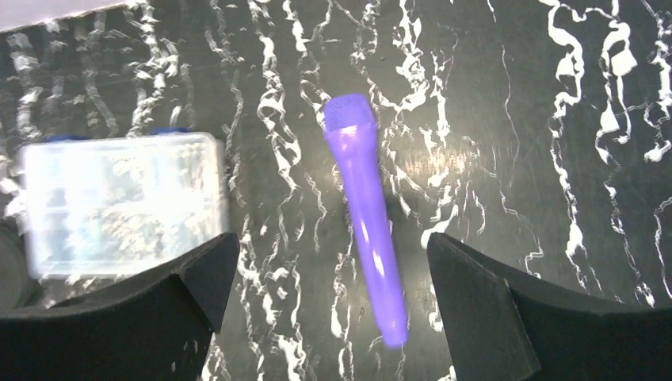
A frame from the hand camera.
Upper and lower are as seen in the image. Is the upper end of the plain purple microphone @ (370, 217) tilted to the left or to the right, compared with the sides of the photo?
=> Left.
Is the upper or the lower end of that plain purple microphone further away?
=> Lower.
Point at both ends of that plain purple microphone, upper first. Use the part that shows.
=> (345, 95) and (396, 347)
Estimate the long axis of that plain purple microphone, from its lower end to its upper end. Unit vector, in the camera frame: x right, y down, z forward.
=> [-0.21, -0.97, -0.11]
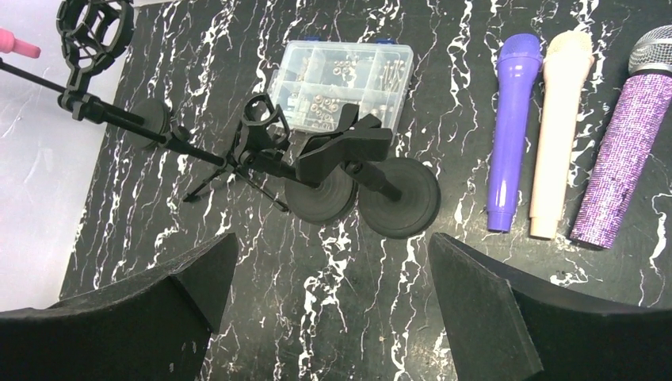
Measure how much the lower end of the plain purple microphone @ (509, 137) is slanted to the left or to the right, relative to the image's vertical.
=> 7 deg left.
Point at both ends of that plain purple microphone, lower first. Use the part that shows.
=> (497, 230) and (522, 33)
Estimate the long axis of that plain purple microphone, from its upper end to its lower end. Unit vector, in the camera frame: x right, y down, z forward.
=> [-0.15, 0.99, -0.05]
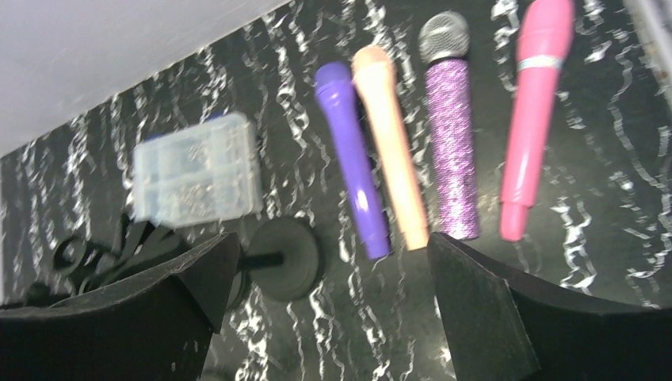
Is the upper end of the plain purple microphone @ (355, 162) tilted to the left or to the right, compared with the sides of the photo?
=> Left.
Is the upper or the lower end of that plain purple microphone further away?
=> Upper.
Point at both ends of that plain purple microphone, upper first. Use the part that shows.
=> (329, 63) and (379, 258)
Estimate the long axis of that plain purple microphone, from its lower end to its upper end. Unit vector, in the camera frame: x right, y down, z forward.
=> [-0.24, -0.96, 0.13]
